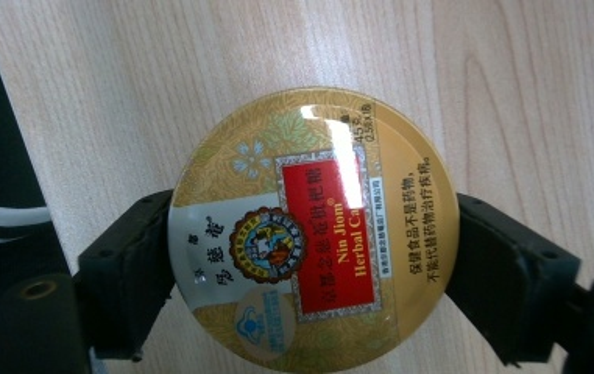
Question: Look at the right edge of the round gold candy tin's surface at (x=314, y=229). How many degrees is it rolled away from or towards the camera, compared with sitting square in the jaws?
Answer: 0°

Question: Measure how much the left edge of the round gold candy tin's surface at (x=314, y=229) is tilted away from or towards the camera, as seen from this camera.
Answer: towards the camera by 7°

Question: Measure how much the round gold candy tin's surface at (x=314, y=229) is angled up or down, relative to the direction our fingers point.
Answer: up by 10°

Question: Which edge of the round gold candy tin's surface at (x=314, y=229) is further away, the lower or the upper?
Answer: the lower edge

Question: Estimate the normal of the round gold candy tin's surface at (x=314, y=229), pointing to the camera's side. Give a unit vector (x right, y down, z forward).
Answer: [0.07, 0.13, -0.99]

